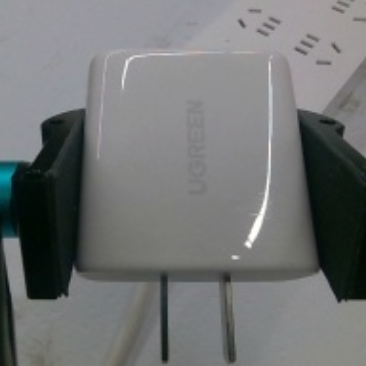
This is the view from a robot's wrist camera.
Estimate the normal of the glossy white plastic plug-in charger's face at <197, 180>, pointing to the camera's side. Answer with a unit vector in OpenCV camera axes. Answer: x=0.03, y=-0.27, z=-0.96
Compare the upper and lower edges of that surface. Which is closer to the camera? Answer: the lower edge
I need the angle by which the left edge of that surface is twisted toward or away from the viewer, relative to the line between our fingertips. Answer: 2 deg away from the viewer
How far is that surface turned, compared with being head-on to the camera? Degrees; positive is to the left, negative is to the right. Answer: -4
